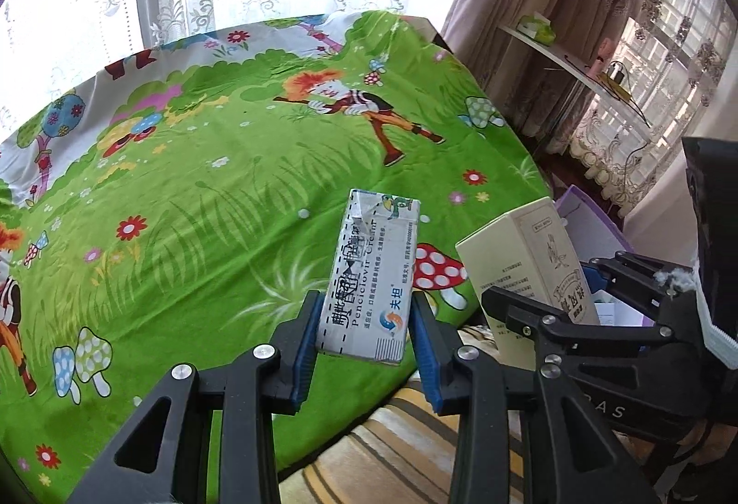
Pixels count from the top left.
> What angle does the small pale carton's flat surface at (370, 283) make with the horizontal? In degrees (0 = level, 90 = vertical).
10 degrees.
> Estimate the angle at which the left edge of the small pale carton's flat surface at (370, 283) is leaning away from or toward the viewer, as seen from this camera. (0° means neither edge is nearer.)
Toward by 3 degrees.
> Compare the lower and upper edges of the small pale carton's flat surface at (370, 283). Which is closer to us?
Lower.
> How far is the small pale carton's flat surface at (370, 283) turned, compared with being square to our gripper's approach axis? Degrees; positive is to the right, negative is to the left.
1
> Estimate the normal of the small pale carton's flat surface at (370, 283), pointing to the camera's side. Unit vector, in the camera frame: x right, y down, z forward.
(0.04, -0.38, -0.93)
